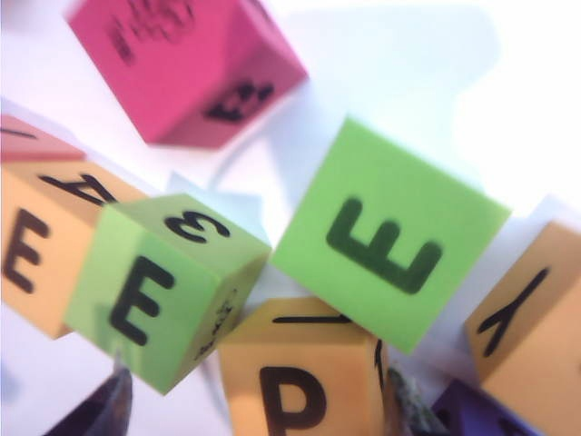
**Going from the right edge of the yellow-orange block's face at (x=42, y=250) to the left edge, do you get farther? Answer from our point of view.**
Yes

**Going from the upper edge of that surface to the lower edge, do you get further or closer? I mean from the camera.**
Further

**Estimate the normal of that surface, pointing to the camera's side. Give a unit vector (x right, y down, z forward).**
[-0.29, 0.16, -0.94]

